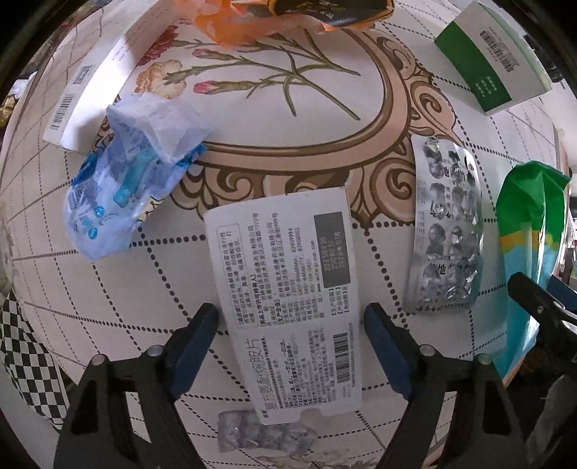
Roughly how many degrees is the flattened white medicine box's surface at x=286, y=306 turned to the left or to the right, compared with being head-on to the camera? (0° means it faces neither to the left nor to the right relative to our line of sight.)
To the right by 2 degrees

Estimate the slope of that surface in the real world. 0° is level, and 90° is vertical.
1 degree

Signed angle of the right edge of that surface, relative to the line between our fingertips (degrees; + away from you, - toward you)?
2

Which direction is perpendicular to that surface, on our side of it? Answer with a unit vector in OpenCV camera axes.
(0.04, 0.05, -1.00)

